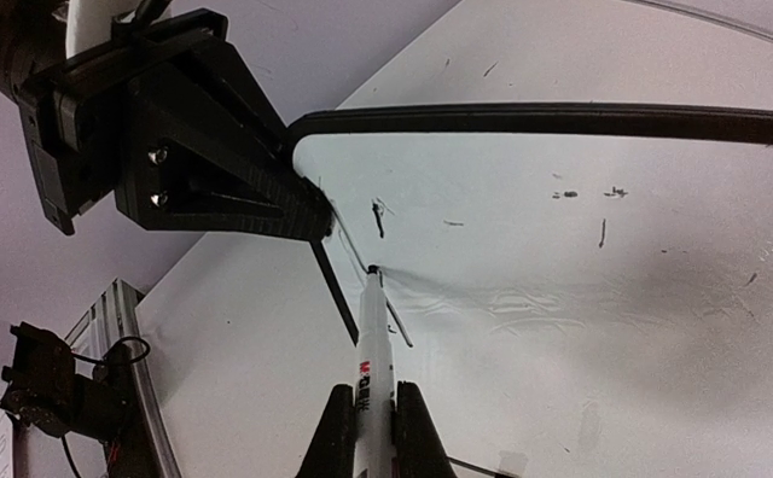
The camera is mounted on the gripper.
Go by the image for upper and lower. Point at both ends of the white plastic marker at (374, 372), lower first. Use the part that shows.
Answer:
(376, 477) and (372, 267)
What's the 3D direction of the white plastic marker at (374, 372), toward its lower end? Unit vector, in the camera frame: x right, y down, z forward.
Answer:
x=0.04, y=0.48, z=-0.88
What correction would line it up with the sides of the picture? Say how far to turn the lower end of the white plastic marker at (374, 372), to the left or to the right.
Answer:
Turn it 1° left.
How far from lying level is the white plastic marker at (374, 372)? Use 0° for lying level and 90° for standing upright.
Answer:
24°.
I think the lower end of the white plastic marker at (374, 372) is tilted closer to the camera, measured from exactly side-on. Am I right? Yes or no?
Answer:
Yes.
